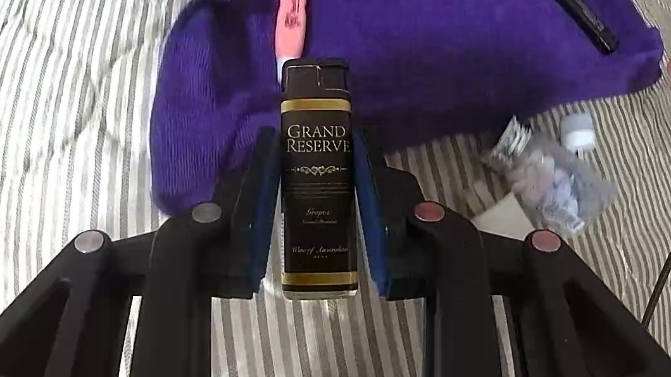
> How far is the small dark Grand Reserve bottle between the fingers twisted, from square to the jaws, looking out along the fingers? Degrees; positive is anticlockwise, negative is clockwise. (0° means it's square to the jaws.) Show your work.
Ends: upper (316, 59); lower (319, 298)
Axis, lower to upper (right, down, forward): (-0.02, -1.00, 0.09)
Fingers: (-0.06, -0.61, 0.79)
Result: 1
